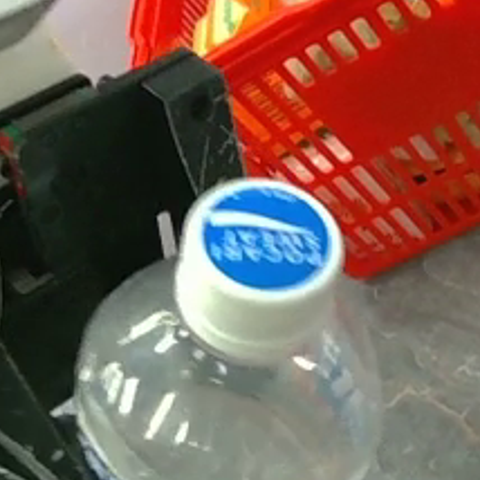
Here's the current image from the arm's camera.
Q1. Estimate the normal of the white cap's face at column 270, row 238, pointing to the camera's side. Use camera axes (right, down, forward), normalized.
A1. x=0.10, y=-0.56, z=-0.82

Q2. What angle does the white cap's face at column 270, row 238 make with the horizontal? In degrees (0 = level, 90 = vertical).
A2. 42°.

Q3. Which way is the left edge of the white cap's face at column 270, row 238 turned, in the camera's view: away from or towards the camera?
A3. Towards.

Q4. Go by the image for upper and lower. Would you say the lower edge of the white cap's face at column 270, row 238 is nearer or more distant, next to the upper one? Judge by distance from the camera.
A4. Nearer.

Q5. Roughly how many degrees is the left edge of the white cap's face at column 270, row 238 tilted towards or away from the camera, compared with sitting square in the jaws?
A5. 7° towards.

